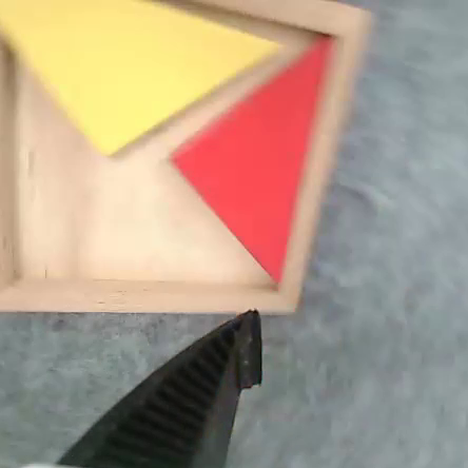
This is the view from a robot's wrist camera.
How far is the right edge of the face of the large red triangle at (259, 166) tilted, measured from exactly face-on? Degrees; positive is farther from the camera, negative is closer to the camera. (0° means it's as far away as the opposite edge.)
12
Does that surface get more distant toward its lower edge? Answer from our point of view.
yep
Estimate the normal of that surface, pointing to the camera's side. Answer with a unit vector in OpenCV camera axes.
[0.16, 0.39, -0.91]
